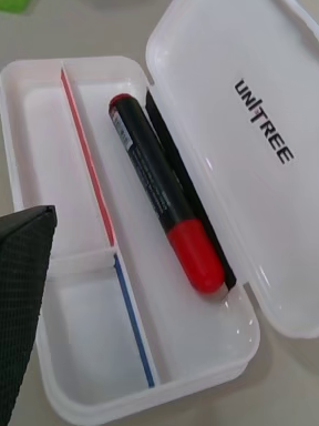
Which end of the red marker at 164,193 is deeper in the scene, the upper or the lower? Upper
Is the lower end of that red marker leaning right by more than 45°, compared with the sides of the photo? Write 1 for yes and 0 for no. 0
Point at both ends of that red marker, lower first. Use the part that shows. 214,291 and 115,96
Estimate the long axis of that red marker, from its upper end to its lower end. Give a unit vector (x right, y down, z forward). x=0.39, y=0.80, z=-0.46
